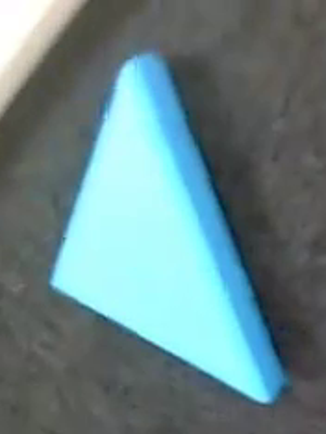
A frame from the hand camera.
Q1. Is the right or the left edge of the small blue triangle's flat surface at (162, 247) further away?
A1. left

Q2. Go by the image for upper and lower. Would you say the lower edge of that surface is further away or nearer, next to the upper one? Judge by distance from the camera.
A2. further away

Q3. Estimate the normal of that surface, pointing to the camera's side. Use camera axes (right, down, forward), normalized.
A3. x=-0.46, y=0.32, z=-0.83

